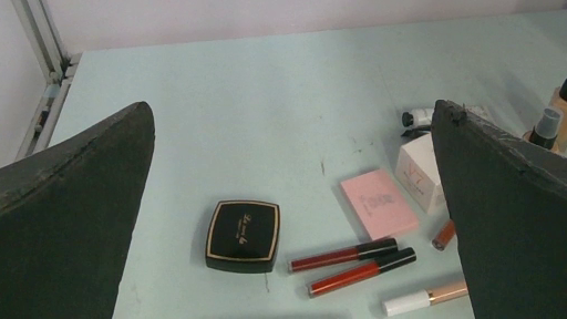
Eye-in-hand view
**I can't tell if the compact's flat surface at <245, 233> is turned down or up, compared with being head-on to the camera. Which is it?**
up

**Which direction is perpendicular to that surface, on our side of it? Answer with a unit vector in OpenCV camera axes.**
(-0.02, -0.64, -0.77)

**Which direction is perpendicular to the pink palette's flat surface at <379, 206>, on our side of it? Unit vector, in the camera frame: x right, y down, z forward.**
(-0.05, -0.63, -0.78)

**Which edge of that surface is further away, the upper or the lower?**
upper

